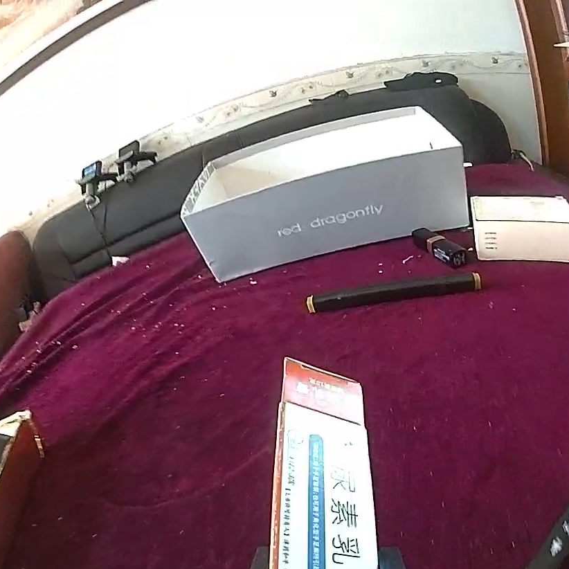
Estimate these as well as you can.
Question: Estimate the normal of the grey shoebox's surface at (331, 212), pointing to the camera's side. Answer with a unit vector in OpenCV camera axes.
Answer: [-0.02, 0.60, -0.80]

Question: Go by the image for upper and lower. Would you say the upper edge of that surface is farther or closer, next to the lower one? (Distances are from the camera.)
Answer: closer

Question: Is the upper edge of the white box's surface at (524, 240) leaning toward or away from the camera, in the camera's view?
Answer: toward

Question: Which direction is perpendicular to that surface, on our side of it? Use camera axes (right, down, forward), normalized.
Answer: [-0.31, 0.47, -0.83]

